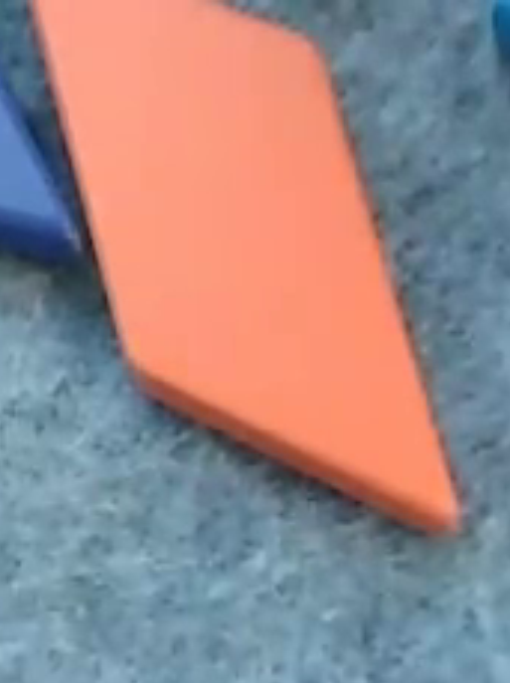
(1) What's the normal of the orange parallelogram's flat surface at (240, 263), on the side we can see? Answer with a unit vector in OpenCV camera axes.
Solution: x=-0.04, y=-0.33, z=-0.94
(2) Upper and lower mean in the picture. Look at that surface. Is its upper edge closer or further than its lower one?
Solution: Further.
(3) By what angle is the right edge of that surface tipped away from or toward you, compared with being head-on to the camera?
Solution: 3° toward me.
